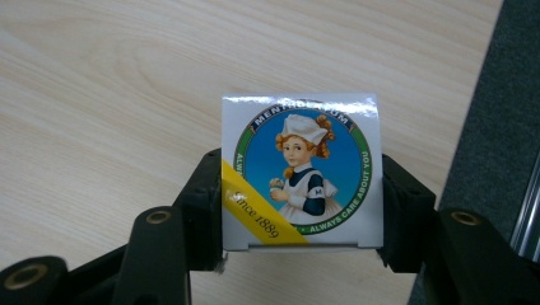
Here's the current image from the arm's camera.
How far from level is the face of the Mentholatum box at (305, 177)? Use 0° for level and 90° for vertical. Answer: 2°
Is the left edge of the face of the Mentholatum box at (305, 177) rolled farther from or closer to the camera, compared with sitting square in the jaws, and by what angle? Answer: 1° farther
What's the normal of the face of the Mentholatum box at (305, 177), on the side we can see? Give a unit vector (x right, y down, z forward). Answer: x=0.00, y=-0.12, z=-0.99
